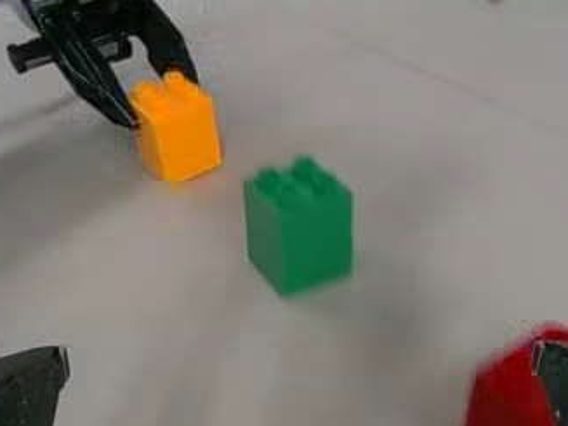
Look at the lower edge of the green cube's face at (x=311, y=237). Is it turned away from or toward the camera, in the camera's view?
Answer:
away
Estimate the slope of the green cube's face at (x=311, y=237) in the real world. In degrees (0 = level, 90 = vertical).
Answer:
90°
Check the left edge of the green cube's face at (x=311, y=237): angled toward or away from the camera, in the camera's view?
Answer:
toward
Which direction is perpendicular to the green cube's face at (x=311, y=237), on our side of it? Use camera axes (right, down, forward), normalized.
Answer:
(0.48, 0.43, -0.76)
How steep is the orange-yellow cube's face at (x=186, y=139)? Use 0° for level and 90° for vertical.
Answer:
83°
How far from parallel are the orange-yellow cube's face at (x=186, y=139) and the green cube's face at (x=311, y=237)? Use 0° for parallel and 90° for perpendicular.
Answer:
7°
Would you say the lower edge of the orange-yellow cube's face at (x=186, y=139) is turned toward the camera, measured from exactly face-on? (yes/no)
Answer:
no
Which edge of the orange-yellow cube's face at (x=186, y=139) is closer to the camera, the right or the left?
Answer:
left
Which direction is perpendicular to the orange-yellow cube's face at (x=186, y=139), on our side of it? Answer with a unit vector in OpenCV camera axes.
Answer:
(0.47, 0.53, -0.71)
